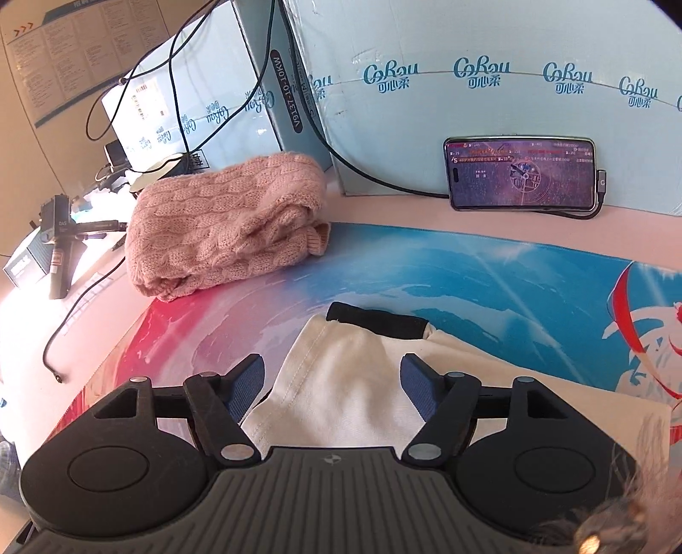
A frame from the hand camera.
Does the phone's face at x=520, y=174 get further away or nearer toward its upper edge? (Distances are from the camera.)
nearer
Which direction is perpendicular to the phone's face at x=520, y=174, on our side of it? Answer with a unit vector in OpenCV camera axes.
[-0.36, 0.46, -0.81]
